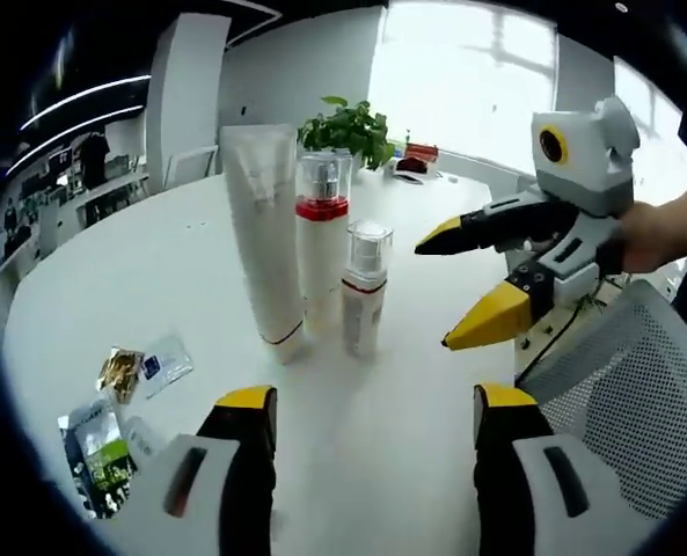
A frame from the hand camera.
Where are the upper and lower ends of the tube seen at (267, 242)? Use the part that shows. (263, 122) and (288, 361)
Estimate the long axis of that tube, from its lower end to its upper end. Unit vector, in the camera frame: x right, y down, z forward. [0.03, -0.84, -0.54]
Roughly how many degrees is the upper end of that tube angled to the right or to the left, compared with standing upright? 1° left.
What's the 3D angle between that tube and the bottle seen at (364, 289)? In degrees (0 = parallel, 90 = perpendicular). 4°.
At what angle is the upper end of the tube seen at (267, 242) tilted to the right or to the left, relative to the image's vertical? 6° left.
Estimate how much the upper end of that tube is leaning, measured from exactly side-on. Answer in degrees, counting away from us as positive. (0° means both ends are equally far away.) -30
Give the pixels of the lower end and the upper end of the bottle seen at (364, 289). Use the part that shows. (355, 356) and (373, 222)
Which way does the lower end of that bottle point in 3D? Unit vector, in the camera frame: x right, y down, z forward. [-0.07, 0.86, 0.50]
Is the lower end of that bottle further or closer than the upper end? Further.
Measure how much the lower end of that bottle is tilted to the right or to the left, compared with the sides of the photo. 8° left.
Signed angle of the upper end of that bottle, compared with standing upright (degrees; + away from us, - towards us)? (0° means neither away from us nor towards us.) 4
